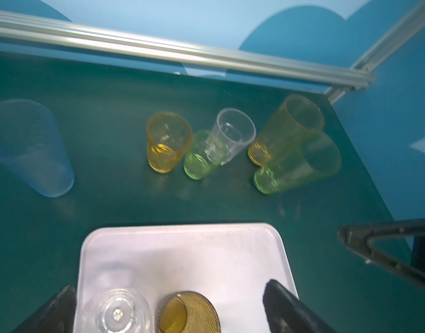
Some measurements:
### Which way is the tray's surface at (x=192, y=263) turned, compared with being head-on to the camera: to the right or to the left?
right

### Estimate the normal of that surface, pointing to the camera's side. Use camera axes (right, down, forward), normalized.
(0.41, -0.48, -0.78)

